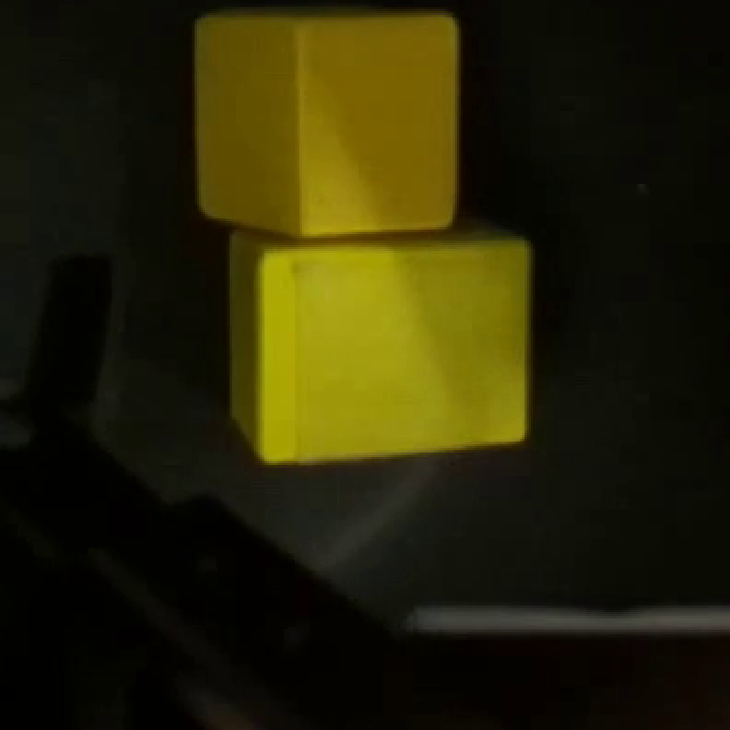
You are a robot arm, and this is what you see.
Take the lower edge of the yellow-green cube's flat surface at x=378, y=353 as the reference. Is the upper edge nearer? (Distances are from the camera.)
yep
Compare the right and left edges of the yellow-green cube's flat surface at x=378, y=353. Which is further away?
right
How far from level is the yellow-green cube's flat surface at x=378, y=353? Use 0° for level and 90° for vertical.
3 deg
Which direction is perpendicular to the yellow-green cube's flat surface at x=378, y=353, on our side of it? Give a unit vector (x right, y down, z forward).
[0.27, 0.30, -0.91]
